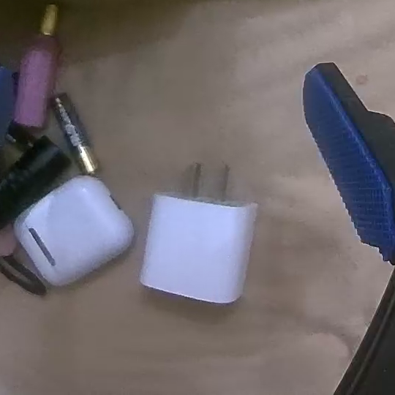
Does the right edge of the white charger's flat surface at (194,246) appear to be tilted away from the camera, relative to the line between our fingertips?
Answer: no
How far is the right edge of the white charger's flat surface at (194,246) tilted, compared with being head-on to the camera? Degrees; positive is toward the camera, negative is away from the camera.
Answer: 16
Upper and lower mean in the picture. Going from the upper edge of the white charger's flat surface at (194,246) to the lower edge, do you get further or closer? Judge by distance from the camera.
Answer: further
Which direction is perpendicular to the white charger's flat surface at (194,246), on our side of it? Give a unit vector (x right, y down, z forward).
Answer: x=-0.26, y=0.10, z=-0.96
